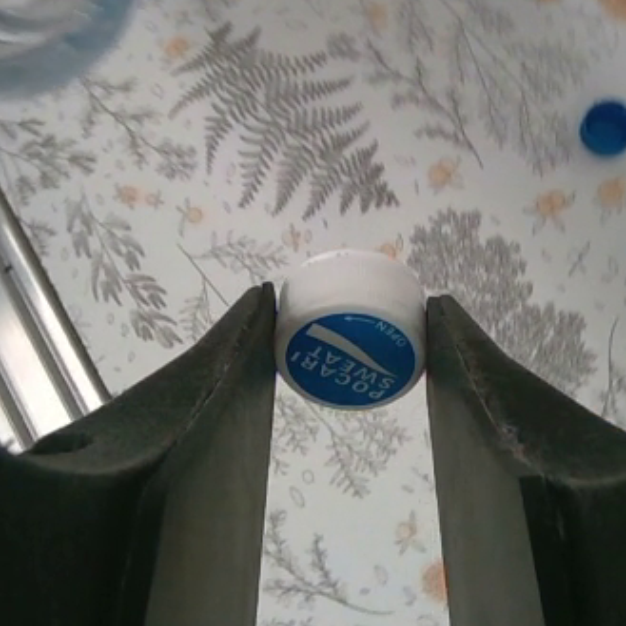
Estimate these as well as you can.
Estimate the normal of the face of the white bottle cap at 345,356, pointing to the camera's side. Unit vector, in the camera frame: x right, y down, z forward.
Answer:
x=-0.06, y=0.63, z=-0.78
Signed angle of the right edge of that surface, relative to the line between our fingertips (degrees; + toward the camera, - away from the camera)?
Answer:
0
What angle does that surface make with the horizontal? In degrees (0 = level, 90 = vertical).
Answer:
47°
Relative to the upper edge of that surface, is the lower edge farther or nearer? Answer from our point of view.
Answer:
farther
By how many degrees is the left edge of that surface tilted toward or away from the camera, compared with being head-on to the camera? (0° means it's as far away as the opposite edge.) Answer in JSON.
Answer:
{"direction": "away", "degrees": 2}
